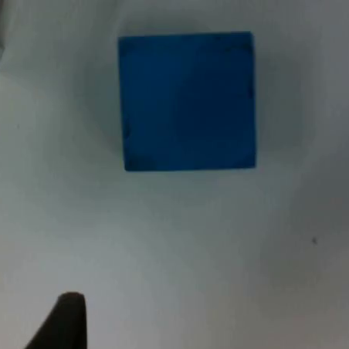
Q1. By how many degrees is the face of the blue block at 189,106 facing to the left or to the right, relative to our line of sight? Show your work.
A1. Normal (right, down, forward): [0.10, 0.07, -0.99]
Result: right by 7°

